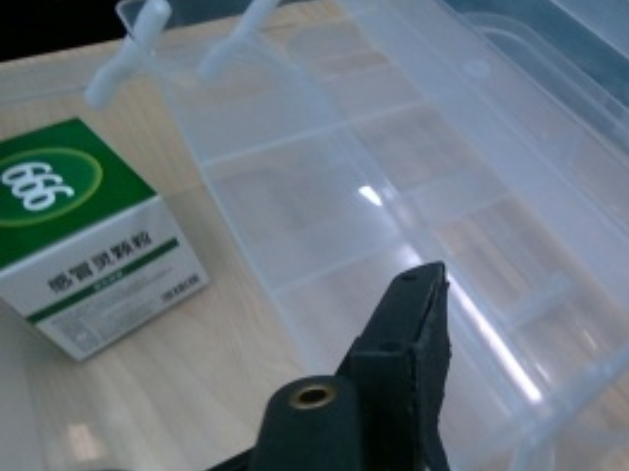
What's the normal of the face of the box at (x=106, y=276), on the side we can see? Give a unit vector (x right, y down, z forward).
[0.59, 0.52, -0.61]
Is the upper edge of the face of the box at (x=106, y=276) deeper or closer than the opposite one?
Closer.
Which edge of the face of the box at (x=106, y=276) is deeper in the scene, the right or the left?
Right.
